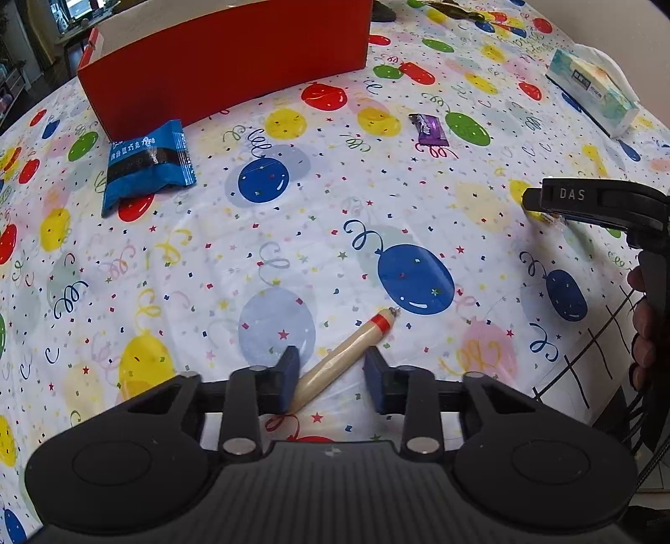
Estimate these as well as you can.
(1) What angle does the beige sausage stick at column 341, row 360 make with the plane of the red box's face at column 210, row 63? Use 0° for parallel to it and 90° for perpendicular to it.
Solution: 12°
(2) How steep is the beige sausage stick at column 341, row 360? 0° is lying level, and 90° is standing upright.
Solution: 1°
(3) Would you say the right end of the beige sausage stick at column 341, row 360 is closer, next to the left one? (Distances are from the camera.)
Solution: no
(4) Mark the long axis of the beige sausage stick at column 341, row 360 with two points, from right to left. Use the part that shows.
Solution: column 396, row 308 and column 284, row 409
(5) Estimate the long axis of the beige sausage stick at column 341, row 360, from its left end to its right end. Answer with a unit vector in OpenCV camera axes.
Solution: [0.73, -0.60, 0.31]
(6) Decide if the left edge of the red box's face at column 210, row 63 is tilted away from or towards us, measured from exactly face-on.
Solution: towards
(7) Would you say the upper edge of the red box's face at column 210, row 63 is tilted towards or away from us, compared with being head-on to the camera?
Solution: towards
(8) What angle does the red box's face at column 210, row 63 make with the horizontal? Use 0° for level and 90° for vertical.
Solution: 86°
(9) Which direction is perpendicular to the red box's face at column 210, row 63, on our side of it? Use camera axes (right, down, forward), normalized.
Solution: [0.51, 0.81, -0.28]
